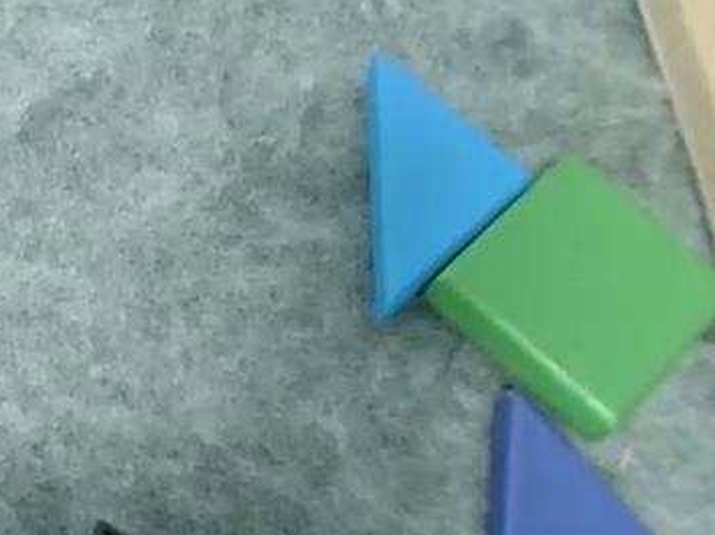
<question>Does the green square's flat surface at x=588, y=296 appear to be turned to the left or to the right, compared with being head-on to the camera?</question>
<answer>To the right</answer>
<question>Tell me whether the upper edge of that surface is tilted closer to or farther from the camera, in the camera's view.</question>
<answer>Farther from the camera</answer>
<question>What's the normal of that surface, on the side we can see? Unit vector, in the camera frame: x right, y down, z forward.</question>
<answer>[0.27, -0.44, -0.85]</answer>
